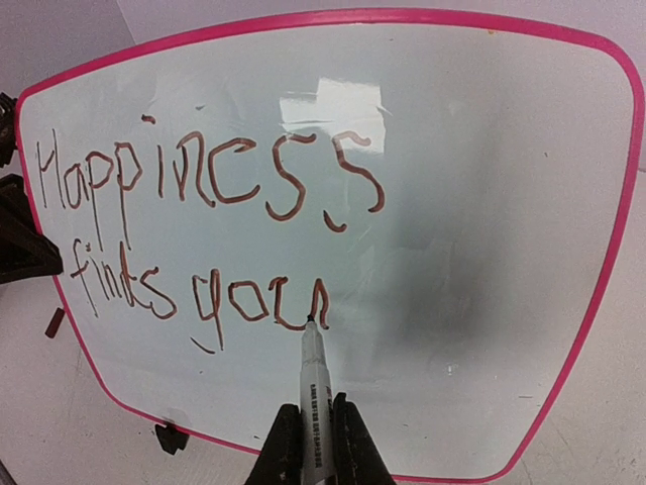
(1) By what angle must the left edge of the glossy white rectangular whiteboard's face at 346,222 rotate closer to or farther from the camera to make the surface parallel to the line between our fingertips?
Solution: turn it closer to the camera by 13°
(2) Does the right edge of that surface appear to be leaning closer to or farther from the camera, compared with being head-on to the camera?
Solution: closer
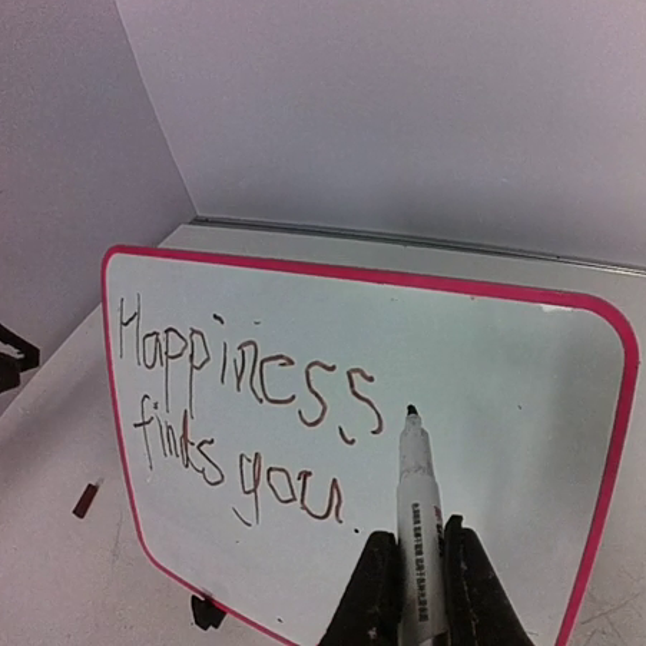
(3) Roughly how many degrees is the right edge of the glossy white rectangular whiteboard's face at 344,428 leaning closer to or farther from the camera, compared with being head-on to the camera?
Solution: closer by 33°
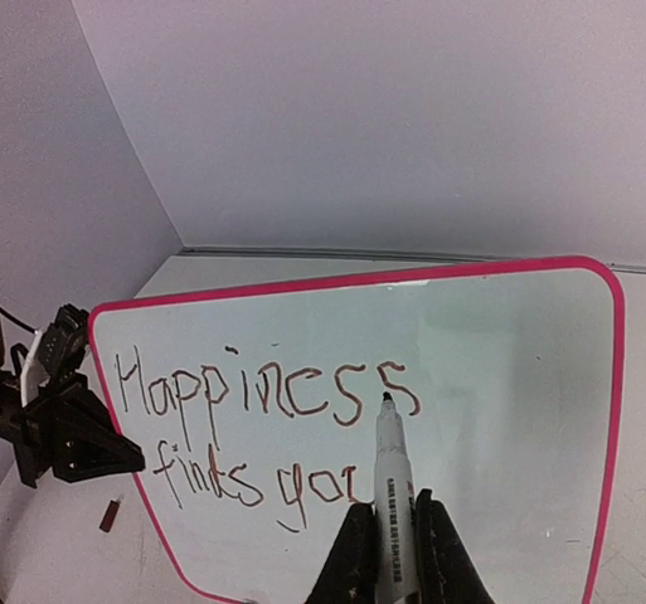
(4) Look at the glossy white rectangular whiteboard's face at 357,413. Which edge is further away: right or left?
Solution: left
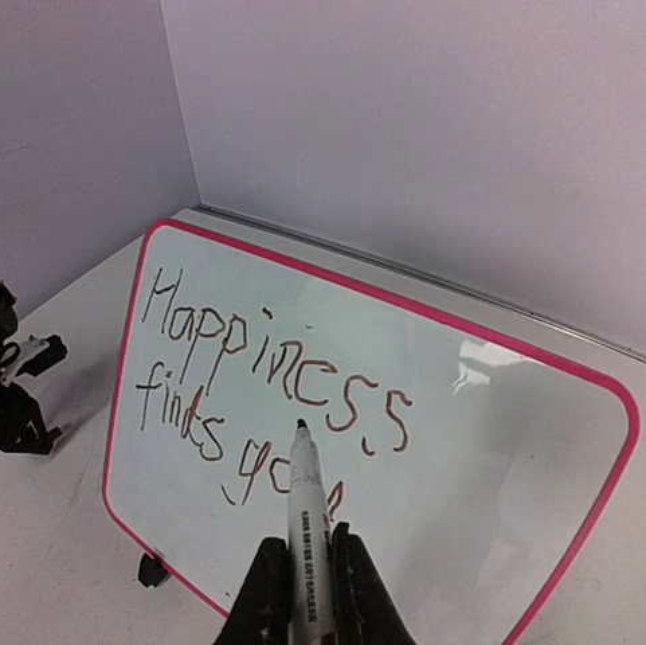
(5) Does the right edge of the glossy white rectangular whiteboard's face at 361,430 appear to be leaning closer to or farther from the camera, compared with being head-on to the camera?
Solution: closer
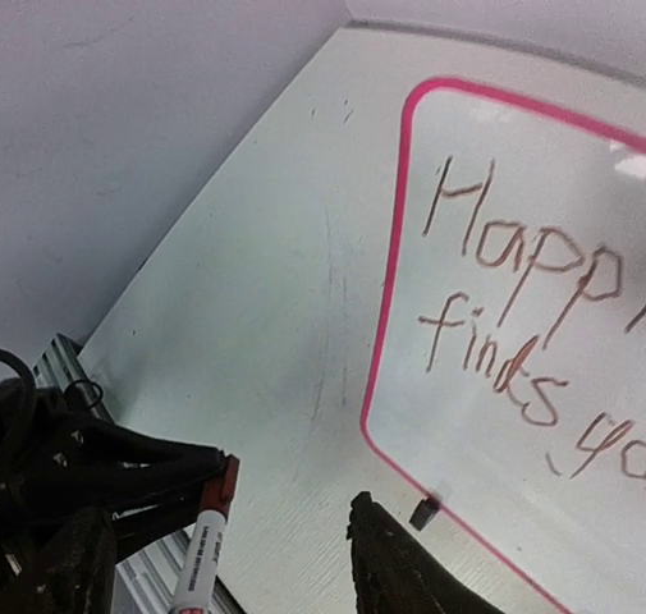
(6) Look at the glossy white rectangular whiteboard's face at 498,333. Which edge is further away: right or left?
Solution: left
